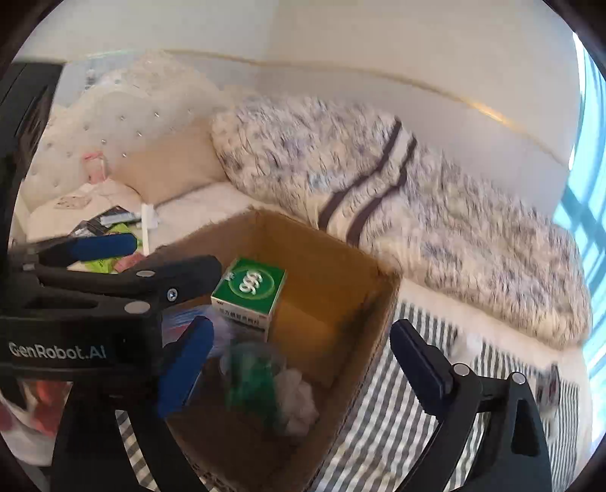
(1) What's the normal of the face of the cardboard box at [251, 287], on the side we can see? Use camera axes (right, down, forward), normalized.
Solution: x=0.18, y=-0.80, z=-0.57
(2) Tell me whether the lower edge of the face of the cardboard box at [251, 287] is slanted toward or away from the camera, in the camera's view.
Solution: toward
